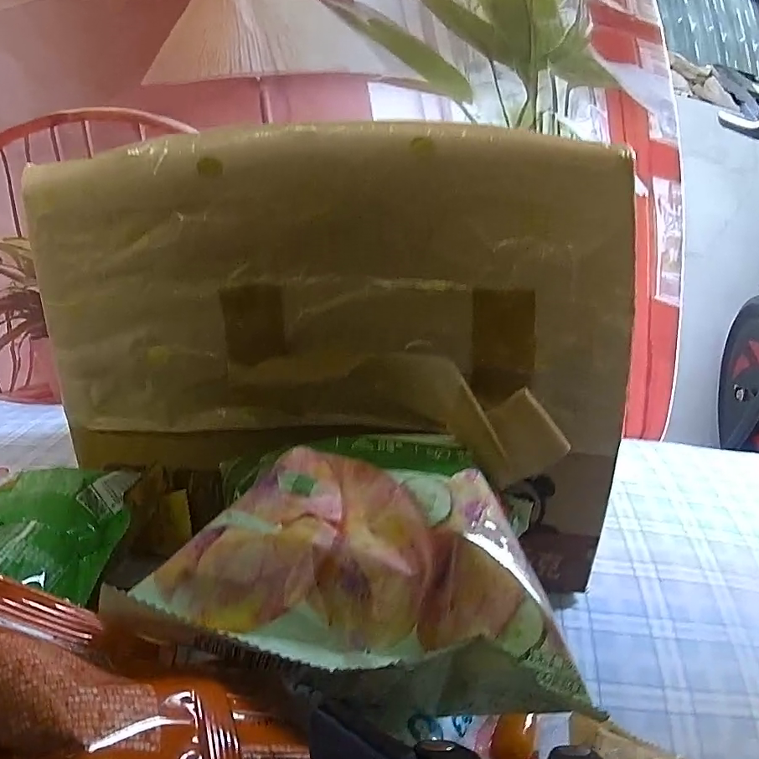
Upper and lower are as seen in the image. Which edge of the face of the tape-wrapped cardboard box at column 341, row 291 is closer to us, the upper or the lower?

upper

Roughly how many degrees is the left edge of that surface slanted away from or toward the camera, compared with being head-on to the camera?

8° away

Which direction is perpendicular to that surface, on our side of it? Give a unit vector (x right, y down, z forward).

(-0.10, 0.32, -0.94)

